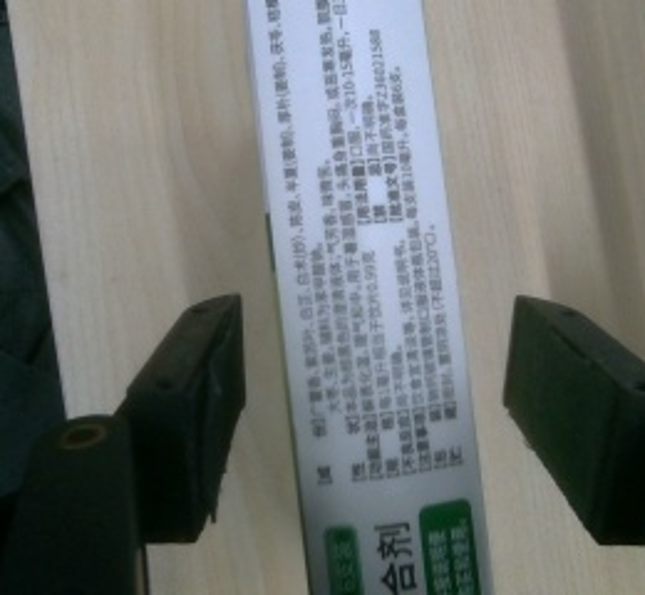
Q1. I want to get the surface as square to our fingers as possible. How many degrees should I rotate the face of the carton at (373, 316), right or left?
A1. Turn it left by 3°.

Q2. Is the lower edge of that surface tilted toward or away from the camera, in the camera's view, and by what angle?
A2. Away by 2°.

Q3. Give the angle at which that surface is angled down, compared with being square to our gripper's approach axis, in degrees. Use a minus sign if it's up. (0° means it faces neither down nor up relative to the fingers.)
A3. -17

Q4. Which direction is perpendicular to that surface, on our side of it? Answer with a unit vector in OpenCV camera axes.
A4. (0.05, -0.01, -1.00)

